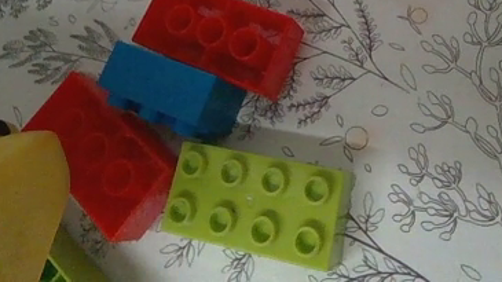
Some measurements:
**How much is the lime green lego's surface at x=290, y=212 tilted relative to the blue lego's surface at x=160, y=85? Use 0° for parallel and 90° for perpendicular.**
2°

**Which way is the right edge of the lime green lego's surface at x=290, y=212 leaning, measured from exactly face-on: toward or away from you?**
toward

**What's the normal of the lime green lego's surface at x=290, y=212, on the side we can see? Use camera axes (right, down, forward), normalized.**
x=-0.40, y=-0.09, z=-0.91

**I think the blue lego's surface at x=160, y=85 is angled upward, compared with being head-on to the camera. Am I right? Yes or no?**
yes

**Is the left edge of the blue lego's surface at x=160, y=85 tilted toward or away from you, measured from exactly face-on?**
away

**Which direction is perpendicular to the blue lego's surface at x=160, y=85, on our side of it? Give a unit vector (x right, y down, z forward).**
x=-0.36, y=-0.09, z=-0.93

